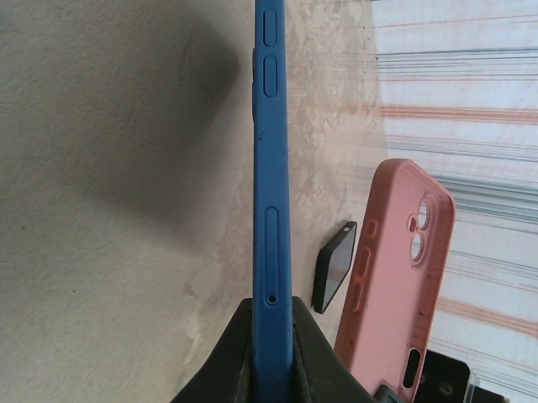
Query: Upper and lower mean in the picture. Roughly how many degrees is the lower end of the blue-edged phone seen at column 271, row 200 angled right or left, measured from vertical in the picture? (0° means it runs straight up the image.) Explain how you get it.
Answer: Ends: lower column 272, row 402; upper column 269, row 0
Result: 0°.
